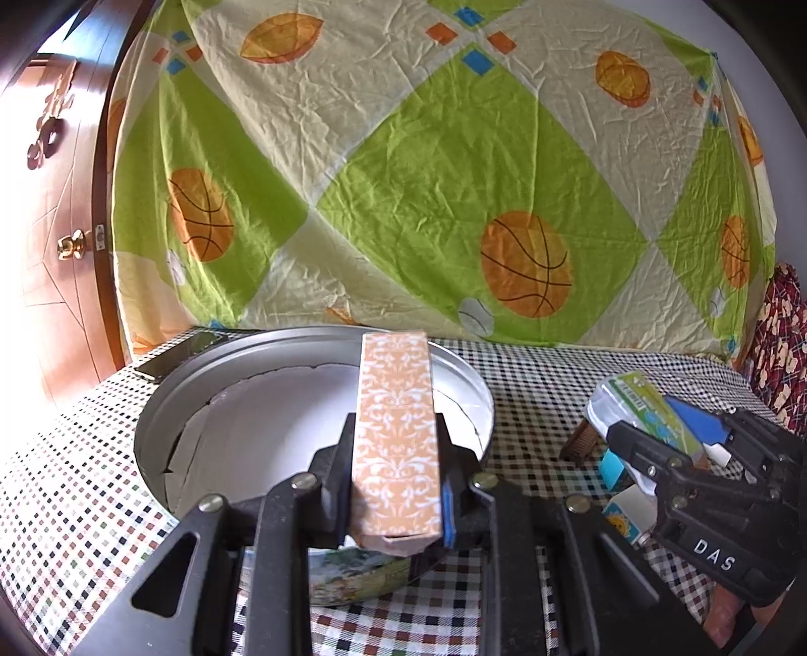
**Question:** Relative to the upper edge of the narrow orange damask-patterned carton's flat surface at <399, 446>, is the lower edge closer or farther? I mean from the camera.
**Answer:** Closer

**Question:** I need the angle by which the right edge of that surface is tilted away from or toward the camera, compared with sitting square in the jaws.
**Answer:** 5° toward

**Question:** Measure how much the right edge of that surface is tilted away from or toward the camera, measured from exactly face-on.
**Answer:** 4° toward

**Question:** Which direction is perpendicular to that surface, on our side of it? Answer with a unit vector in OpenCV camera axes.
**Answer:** x=-0.05, y=-0.71, z=-0.70

